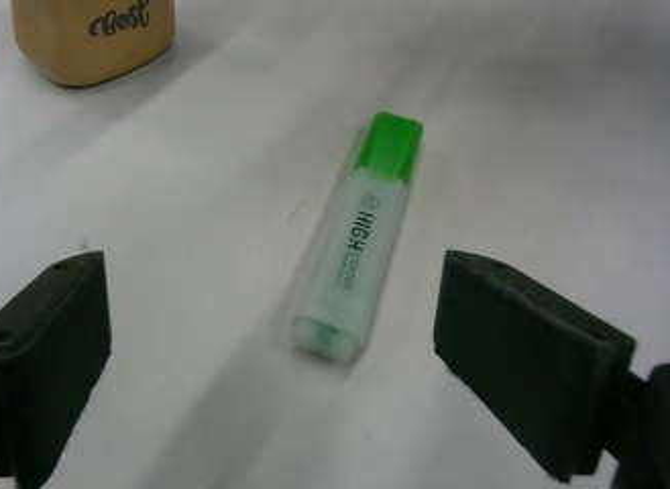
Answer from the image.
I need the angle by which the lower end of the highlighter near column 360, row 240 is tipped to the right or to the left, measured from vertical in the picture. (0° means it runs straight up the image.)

To the left by 18 degrees

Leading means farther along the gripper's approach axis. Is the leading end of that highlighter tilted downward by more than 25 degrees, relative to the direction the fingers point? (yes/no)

No

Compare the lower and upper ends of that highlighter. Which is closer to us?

The lower end

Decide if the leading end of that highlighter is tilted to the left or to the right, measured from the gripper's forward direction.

To the right

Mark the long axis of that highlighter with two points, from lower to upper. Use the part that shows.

column 321, row 356 and column 400, row 117

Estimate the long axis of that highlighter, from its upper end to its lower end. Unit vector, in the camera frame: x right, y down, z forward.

[-0.28, 0.77, -0.57]

